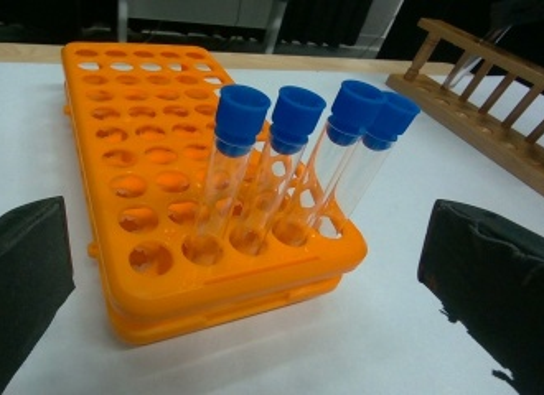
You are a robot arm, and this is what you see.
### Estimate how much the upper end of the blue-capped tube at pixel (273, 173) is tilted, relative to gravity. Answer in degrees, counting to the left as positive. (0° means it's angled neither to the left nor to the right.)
0

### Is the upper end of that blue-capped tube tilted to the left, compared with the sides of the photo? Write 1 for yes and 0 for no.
0

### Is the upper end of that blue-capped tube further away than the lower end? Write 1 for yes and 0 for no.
0

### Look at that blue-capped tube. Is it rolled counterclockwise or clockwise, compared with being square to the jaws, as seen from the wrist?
CW

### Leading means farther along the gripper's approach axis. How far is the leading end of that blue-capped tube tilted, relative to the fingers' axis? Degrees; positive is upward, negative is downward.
-64

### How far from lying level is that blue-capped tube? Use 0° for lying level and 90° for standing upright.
89 deg

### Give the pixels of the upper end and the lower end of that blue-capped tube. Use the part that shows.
(306, 89) and (242, 252)

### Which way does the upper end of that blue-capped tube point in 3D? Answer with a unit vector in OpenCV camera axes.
[0.29, -0.71, -0.64]

